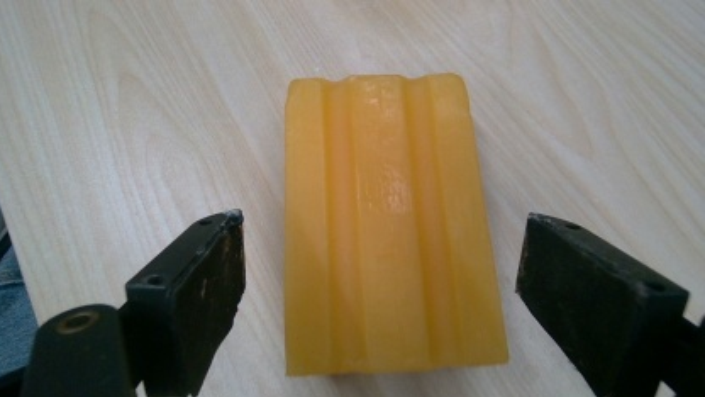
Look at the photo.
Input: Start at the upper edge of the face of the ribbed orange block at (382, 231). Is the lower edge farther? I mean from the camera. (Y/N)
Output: N
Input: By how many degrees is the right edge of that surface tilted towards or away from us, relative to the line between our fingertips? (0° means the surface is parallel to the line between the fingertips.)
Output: 0°
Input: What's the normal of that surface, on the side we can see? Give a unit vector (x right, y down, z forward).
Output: (0.03, -0.25, -0.97)
